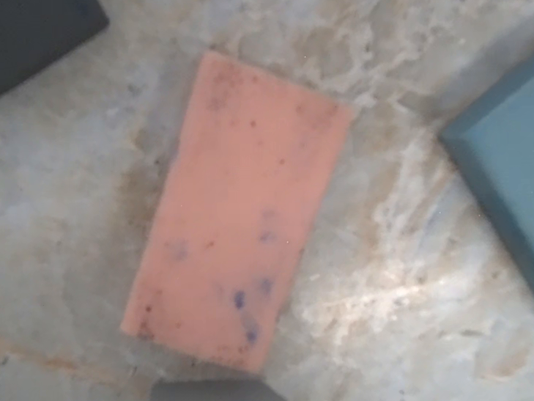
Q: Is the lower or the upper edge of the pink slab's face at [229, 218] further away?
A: the lower edge
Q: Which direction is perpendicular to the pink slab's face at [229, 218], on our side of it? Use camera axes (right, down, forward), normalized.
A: x=0.16, y=0.17, z=-0.97
